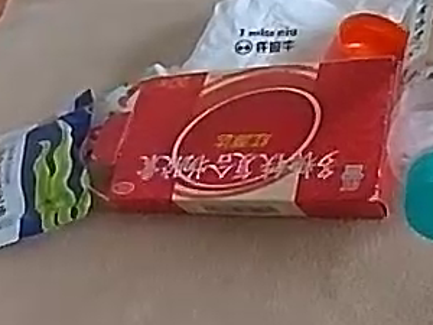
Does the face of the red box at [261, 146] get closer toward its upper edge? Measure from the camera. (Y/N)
N
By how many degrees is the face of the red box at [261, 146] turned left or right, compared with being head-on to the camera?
left by 23°
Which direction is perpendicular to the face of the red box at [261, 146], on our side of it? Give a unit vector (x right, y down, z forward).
[-0.38, -0.50, -0.78]
